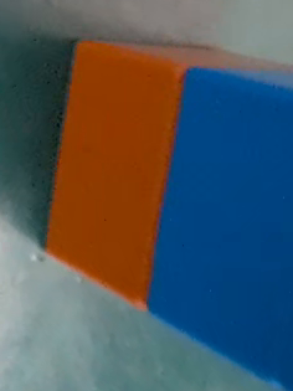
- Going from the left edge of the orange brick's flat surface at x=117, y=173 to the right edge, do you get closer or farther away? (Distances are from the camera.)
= closer
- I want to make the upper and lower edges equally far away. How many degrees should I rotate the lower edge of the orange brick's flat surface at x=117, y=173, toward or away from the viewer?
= turn it 5° toward the viewer
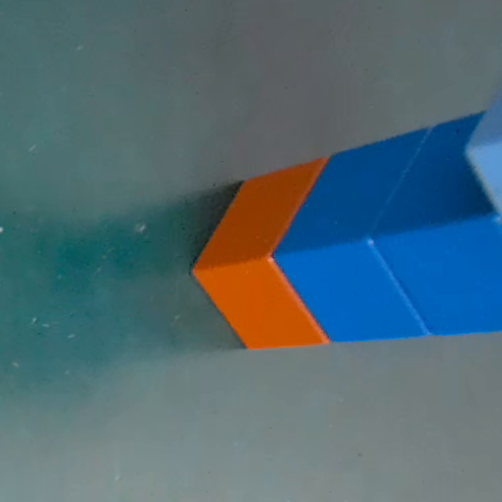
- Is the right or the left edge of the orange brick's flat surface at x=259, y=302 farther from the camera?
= left
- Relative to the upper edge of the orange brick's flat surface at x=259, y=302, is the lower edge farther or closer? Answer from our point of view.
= farther
